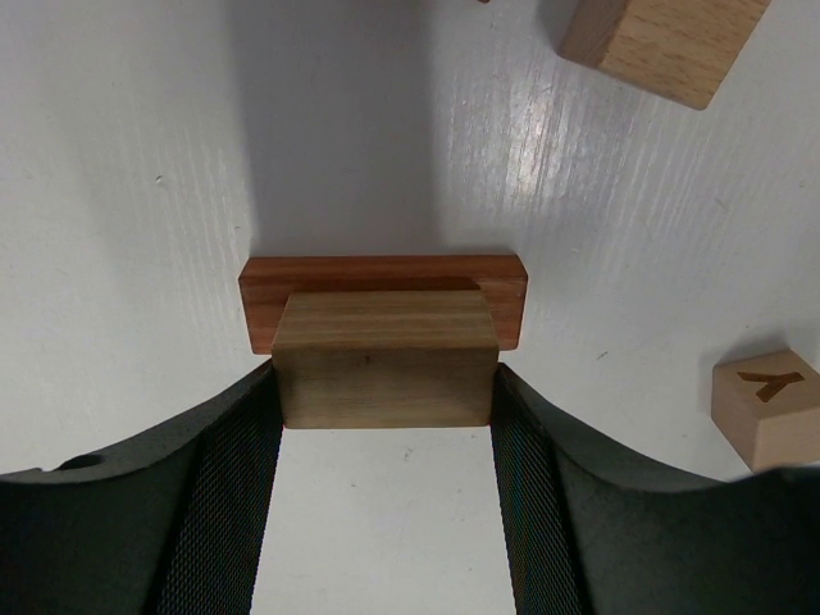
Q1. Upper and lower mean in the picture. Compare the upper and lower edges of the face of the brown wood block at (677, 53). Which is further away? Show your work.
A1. Normal (right, down, forward): x=0.02, y=0.56, z=-0.83
Result: lower

